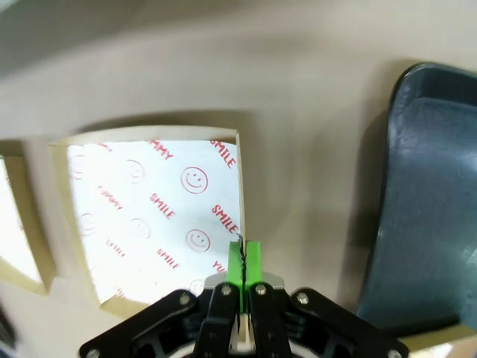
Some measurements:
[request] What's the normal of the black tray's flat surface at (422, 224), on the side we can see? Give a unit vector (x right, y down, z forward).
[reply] x=-0.11, y=0.29, z=-0.95
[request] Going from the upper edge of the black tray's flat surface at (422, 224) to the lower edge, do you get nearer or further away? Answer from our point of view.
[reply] further away
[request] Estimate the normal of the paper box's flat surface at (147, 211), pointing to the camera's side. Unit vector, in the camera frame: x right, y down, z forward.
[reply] x=-0.13, y=0.30, z=-0.94
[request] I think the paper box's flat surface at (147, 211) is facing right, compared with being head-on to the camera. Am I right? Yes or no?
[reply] no
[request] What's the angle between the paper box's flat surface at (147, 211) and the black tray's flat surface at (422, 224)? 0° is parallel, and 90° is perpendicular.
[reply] 1 deg
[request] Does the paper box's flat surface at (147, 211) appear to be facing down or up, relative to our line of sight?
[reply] down
